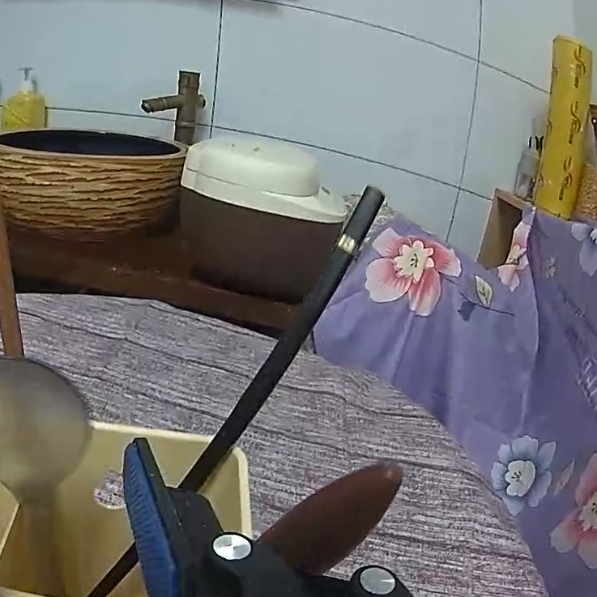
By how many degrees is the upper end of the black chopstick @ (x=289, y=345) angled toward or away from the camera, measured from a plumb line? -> Away by 27 degrees
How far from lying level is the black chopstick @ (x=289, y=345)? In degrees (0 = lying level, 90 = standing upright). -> 58 degrees
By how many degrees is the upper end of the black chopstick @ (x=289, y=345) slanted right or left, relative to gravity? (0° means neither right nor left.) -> Right by 19 degrees
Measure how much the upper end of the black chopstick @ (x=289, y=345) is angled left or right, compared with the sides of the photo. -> Right by 32 degrees
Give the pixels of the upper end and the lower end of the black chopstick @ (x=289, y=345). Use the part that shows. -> (x=377, y=188) and (x=183, y=493)
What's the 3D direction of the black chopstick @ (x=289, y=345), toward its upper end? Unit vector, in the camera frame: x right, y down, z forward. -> [0.53, -0.84, 0.09]
